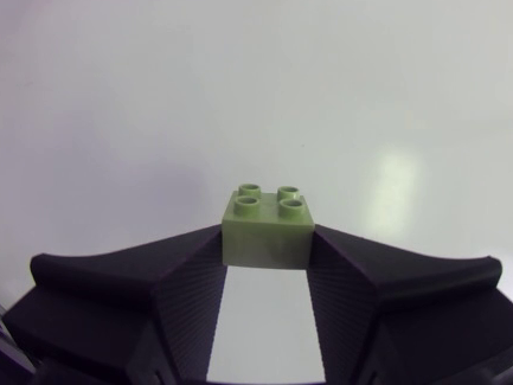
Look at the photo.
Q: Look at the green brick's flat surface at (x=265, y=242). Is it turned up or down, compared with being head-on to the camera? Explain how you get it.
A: Normal (right, down, forward): [-0.06, 0.26, -0.96]
Result: down
